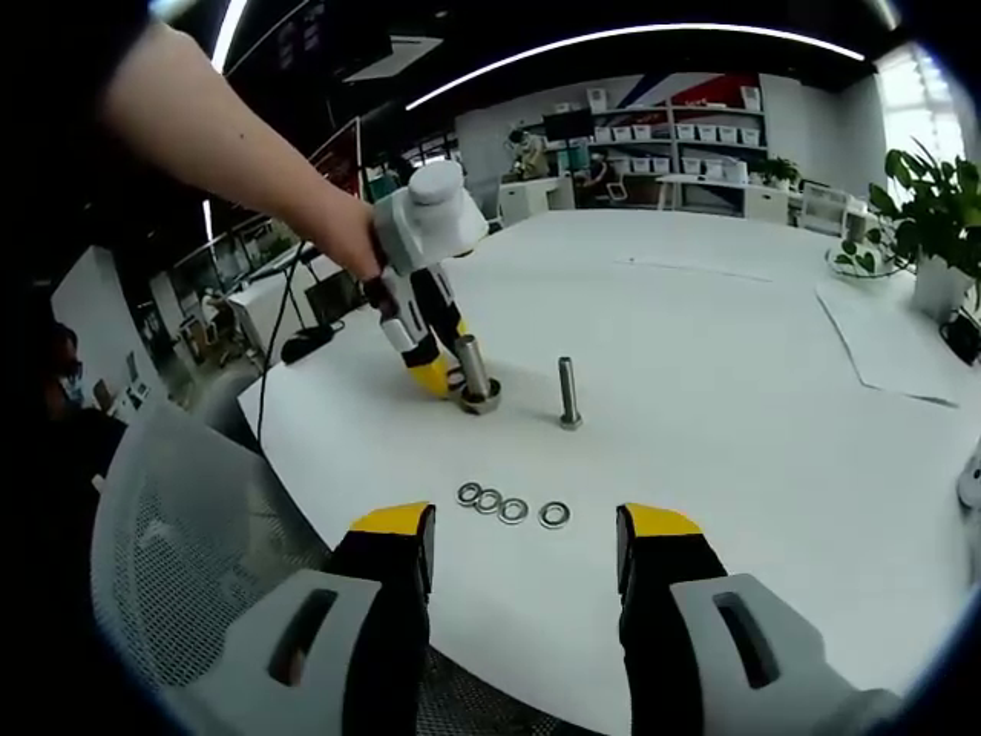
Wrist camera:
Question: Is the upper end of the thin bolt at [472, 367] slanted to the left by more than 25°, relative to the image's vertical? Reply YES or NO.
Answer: NO

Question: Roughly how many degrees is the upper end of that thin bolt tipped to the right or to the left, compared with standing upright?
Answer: 1° right

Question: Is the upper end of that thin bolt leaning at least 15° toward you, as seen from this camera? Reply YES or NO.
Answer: YES

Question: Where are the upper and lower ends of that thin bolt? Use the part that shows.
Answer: [463, 335] and [482, 399]

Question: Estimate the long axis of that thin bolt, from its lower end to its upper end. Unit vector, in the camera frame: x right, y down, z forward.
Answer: [-0.22, -0.84, -0.49]

